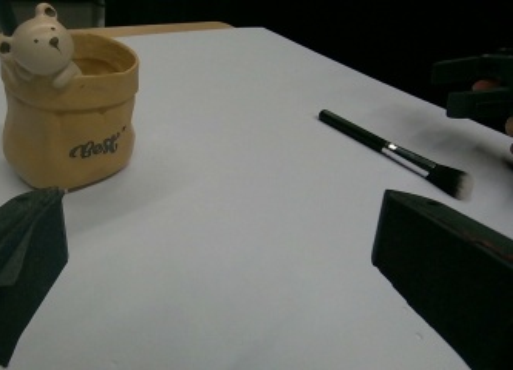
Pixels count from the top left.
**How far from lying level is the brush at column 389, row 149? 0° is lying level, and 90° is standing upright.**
1 degree.

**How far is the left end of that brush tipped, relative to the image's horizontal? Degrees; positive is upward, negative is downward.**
27

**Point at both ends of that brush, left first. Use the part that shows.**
column 319, row 113 and column 473, row 192

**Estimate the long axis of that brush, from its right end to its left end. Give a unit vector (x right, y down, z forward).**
(-0.76, -0.55, 0.34)

